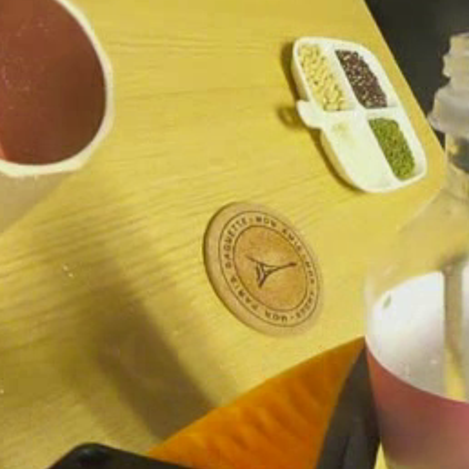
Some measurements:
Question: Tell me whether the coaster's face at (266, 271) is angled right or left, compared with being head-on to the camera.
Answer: right

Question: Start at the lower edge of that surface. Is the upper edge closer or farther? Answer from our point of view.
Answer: farther

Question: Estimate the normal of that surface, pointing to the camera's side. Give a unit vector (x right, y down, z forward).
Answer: x=0.61, y=-0.34, z=-0.72

